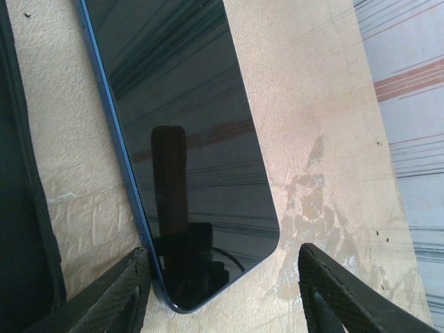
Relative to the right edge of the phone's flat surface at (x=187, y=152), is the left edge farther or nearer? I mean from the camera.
Nearer
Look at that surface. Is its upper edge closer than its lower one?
No
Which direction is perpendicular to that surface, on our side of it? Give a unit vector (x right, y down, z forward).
x=0.66, y=-0.14, z=-0.74
